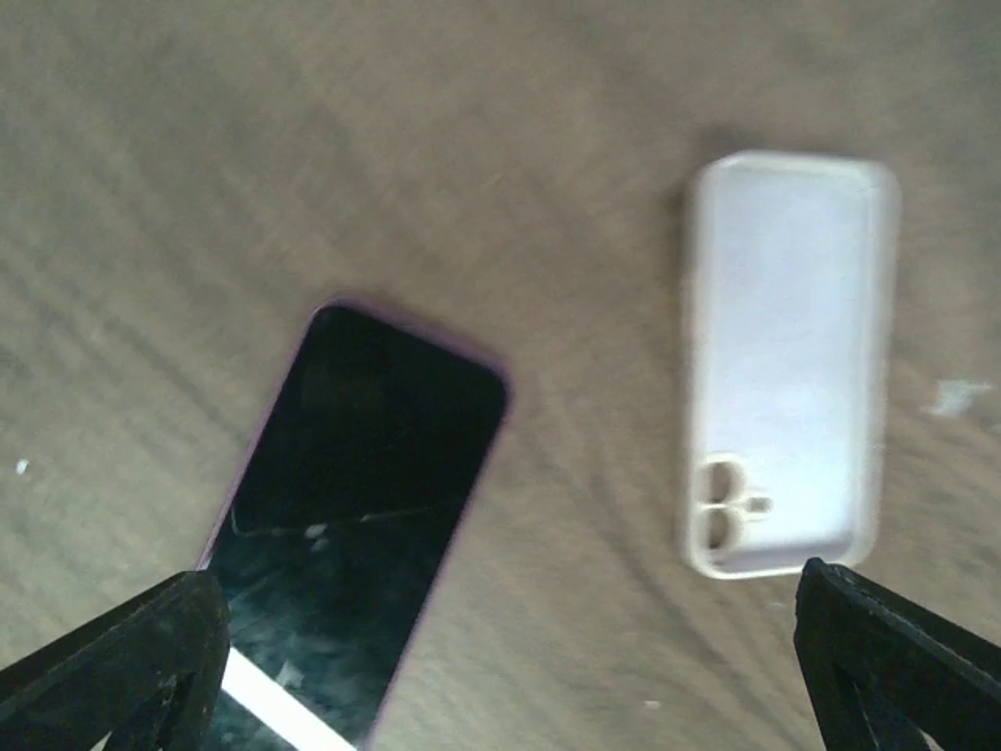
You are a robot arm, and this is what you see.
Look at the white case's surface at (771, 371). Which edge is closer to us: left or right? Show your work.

Normal (right, down, forward): [0.20, 0.07, -0.98]
Result: left

